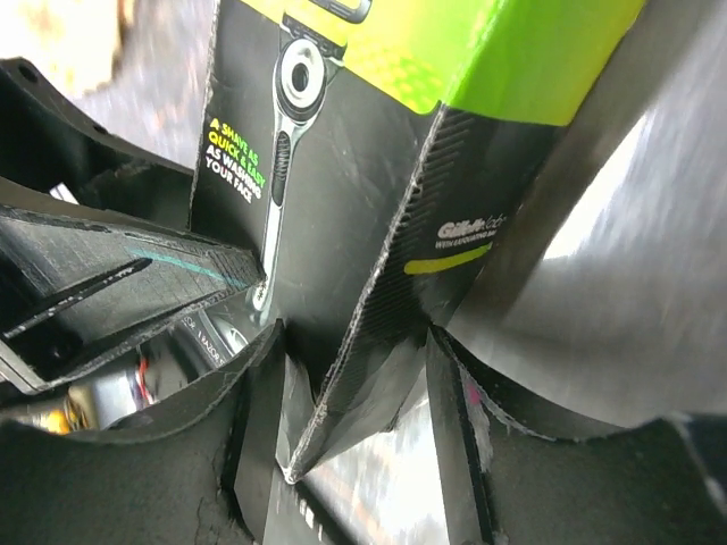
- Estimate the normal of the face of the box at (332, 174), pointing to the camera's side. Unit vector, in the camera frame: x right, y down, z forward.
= (-0.73, 0.20, -0.65)
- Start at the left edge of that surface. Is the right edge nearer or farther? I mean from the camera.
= Nearer.
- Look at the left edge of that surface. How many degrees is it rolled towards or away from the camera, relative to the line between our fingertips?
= Away by 47°.
